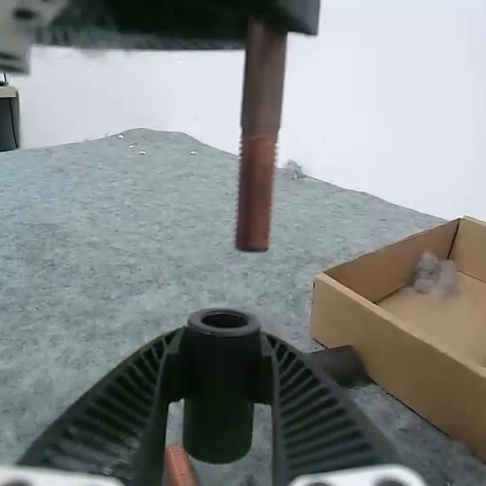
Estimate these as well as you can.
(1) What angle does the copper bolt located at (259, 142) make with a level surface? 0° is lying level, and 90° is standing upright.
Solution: 77°
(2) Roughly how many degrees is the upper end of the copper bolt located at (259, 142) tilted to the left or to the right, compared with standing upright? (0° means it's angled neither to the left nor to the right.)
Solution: right by 2°
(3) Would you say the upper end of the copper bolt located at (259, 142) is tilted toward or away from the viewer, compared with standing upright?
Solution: away
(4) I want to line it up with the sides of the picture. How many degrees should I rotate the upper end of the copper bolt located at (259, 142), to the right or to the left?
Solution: turn it left by 5°
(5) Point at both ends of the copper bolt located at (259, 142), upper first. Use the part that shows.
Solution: (269, 21) and (250, 251)
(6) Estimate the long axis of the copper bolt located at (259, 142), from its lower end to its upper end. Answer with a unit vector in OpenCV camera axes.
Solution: x=0.07, y=-0.97, z=-0.22
